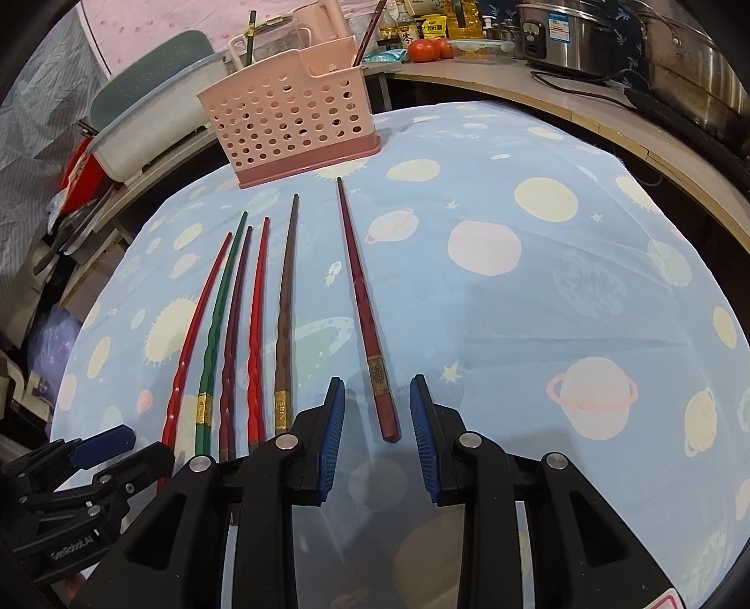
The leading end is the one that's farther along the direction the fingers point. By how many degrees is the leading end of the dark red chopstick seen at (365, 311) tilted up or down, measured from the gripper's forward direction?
37° up.
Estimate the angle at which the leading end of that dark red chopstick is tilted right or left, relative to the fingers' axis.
13° left.
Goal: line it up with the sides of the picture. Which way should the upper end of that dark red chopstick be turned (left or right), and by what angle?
Turn it 12° right.
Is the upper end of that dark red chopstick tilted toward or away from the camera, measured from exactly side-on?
Away from the camera.
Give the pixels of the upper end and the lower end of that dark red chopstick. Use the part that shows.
(339, 179) and (392, 443)
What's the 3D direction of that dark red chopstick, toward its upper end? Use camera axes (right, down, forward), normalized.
[-0.18, -0.75, 0.64]
